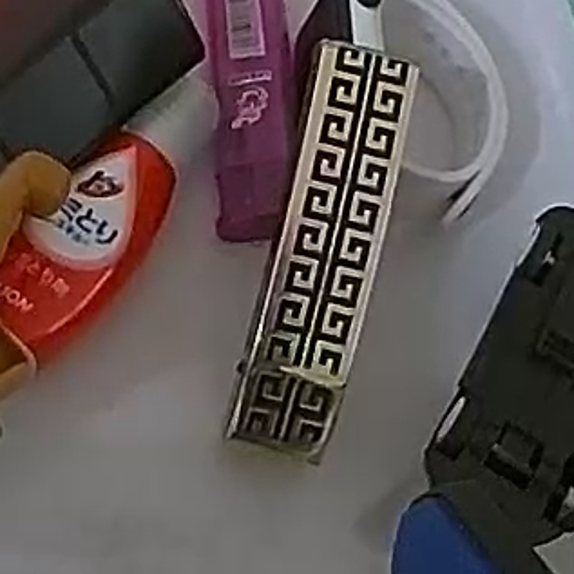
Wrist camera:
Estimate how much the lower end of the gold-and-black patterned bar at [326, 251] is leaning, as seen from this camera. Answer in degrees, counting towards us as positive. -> 3
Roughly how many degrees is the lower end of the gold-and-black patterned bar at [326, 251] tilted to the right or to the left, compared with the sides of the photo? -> Left by 14°.
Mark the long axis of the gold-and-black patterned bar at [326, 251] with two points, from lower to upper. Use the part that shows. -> [273, 451] and [370, 49]
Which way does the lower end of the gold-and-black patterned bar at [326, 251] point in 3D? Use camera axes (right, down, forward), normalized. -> (-0.24, 0.97, -0.02)
